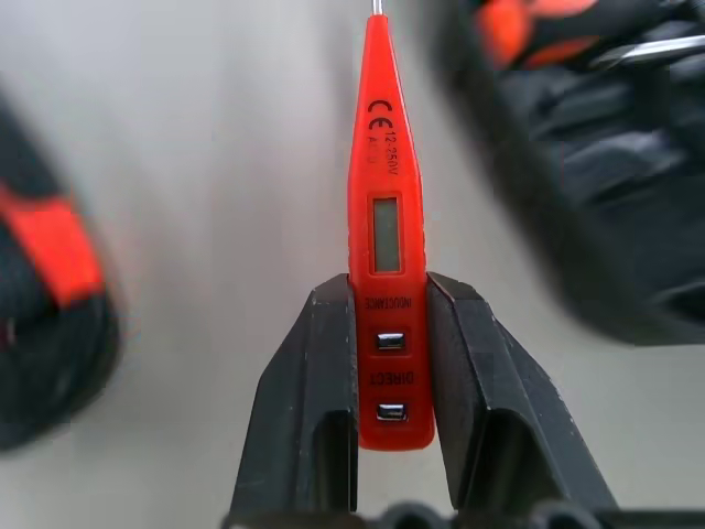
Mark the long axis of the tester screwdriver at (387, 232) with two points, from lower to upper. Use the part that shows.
(401, 450) and (372, 0)
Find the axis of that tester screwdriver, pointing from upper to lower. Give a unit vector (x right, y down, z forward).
(0.05, 0.99, -0.16)
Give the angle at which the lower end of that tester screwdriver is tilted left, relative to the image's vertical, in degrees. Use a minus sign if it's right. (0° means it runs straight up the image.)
-4
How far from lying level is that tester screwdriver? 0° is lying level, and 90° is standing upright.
7 deg
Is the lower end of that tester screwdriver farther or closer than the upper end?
closer
